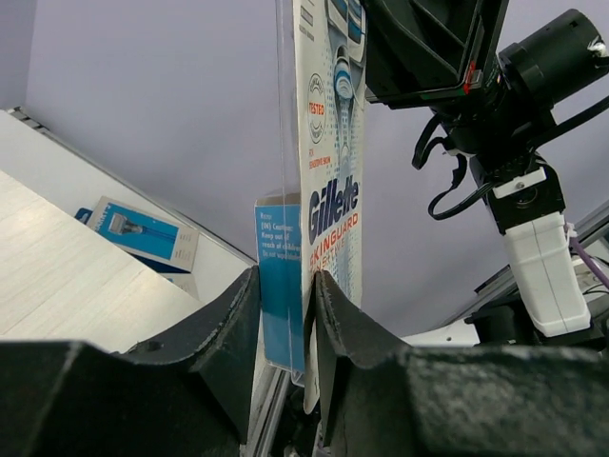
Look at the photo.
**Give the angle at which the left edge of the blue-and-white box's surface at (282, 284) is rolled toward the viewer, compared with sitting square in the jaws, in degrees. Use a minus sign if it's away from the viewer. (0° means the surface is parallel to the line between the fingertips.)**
-30

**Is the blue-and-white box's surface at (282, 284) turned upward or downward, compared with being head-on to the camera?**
downward

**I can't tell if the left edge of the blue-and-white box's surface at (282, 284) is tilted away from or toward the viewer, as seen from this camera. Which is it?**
away from the viewer

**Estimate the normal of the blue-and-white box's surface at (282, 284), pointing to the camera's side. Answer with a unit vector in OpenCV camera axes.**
x=-0.51, y=0.11, z=-0.85

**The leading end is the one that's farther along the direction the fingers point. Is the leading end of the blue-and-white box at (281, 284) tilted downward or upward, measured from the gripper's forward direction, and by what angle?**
upward by 46°

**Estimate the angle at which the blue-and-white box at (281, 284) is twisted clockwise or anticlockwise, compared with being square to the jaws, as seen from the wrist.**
anticlockwise by 5°

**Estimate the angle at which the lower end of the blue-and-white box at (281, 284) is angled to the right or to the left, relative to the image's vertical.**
to the right by 4°

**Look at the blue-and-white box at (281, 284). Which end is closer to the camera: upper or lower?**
the upper end

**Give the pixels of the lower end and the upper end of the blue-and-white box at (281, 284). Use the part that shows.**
(287, 378) and (275, 195)

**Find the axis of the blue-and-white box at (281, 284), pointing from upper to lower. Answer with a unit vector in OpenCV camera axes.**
x=0.06, y=0.99, z=0.10

